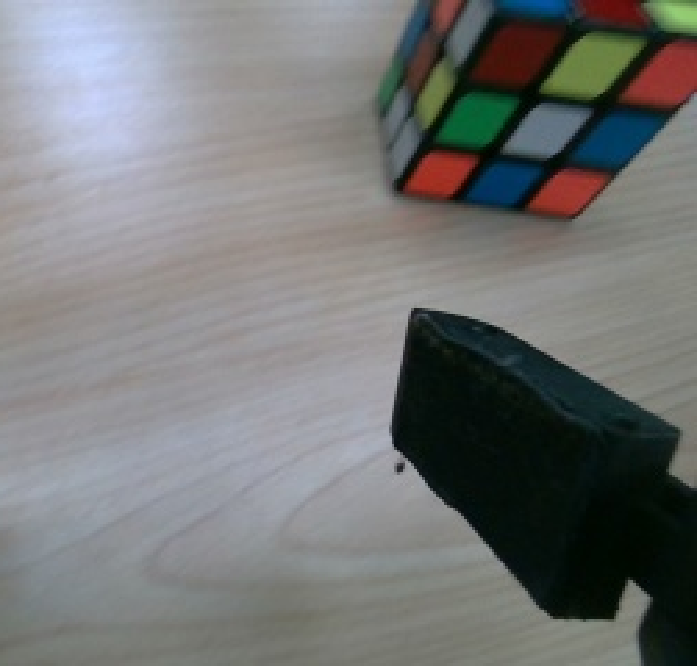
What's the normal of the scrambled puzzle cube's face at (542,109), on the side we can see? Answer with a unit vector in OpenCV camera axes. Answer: (0.05, 0.77, -0.64)
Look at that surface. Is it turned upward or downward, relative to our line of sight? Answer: down
